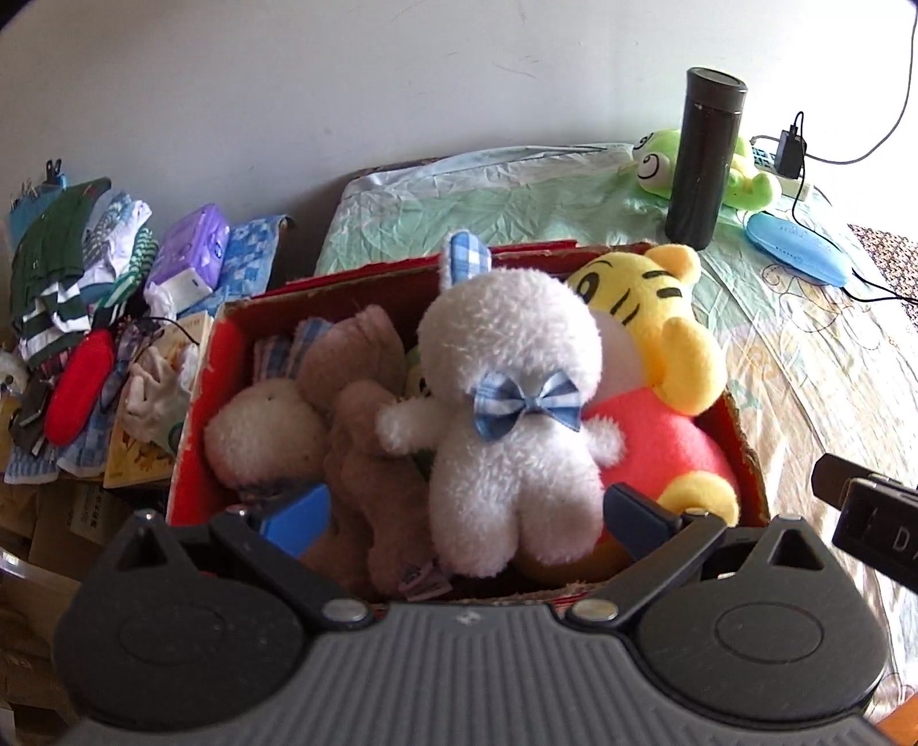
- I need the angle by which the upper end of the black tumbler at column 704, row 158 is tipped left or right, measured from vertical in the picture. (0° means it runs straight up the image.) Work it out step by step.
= Ends: upper column 717, row 71; lower column 684, row 245
Result: right by 10°
